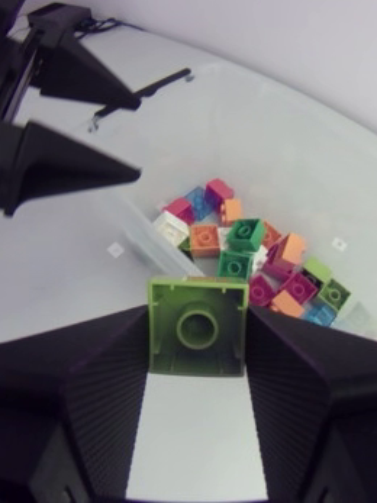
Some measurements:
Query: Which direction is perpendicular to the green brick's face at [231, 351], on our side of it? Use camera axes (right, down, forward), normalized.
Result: x=-0.06, y=0.02, z=-1.00
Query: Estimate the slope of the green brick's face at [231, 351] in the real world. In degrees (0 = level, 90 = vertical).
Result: 30°
